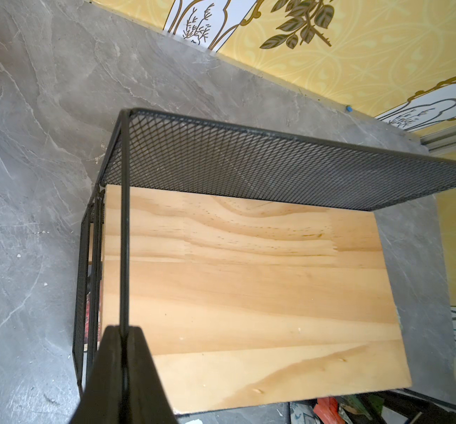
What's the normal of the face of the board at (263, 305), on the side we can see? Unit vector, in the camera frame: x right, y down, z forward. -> [0.60, -0.24, -0.76]
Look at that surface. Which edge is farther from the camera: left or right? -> right
